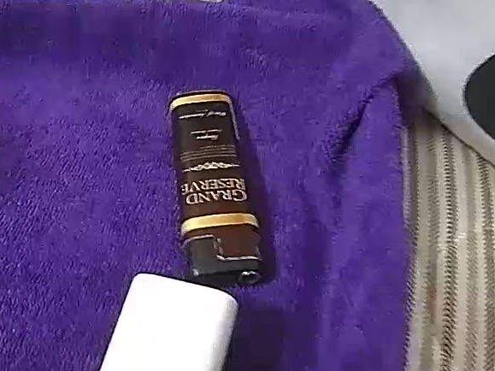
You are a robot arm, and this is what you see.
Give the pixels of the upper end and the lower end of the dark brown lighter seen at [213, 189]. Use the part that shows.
[200, 91] and [225, 287]
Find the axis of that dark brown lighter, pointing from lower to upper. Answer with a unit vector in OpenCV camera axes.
(-0.13, -0.77, 0.63)
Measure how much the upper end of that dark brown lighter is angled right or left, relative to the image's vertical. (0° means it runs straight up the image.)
left by 7°
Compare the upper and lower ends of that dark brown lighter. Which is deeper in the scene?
upper
